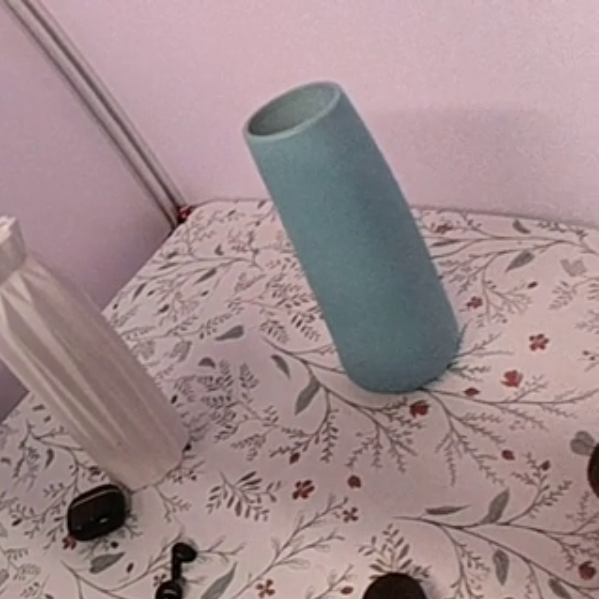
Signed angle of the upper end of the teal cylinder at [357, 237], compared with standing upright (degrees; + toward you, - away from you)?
-4
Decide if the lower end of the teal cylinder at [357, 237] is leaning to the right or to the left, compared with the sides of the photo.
to the right
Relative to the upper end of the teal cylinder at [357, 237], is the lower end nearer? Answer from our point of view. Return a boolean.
false
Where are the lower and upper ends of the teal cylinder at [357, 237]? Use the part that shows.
[416, 388] and [284, 93]
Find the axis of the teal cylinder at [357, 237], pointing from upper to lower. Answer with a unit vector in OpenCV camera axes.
x=0.39, y=0.76, z=0.52
